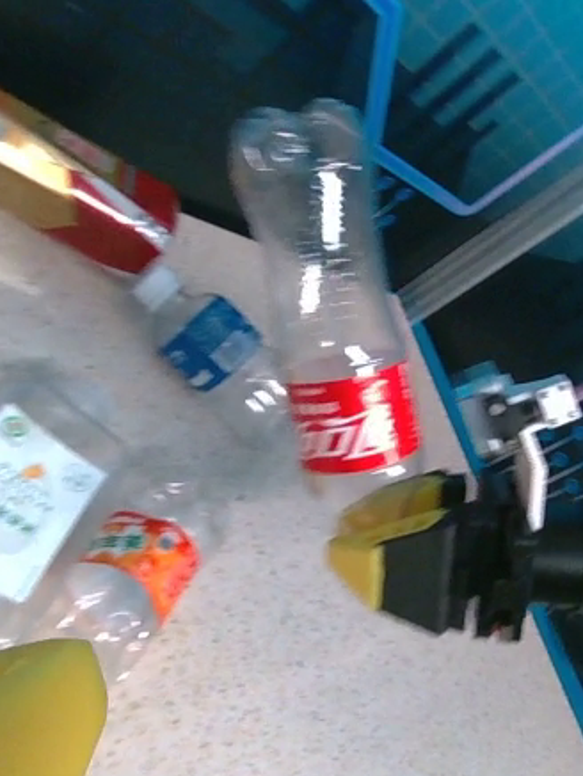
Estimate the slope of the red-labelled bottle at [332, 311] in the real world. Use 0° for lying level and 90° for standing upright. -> 23 degrees.
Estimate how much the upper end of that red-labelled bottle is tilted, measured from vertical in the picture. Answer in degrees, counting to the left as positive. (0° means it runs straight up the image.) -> 12
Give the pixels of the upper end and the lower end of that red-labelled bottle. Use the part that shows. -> [288, 105] and [372, 499]
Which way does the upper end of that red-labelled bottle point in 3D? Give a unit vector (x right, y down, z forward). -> (-0.22, -0.97, -0.14)
